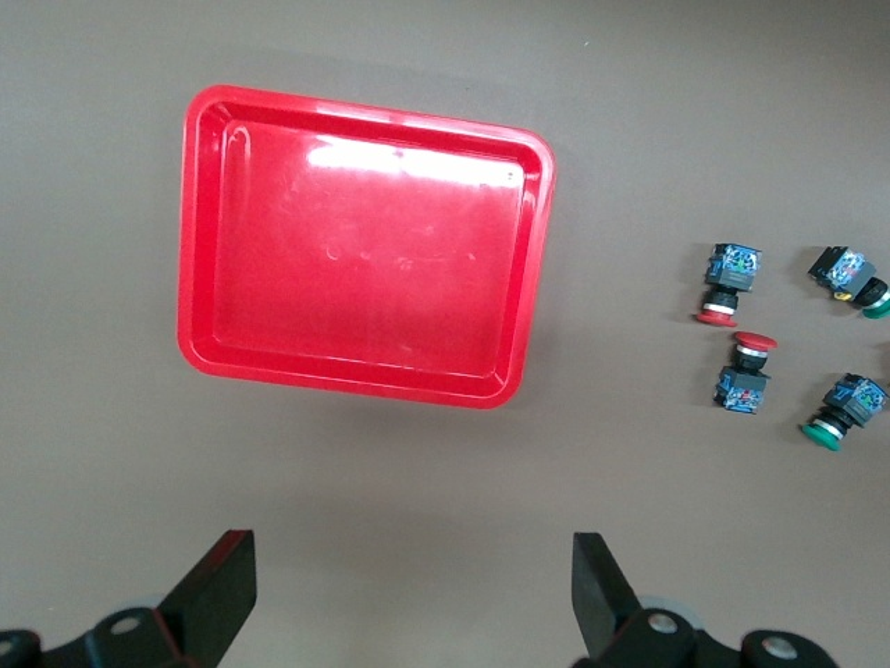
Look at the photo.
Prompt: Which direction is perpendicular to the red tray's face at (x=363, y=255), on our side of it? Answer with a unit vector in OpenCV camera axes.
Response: (0.02, 0.20, -0.98)

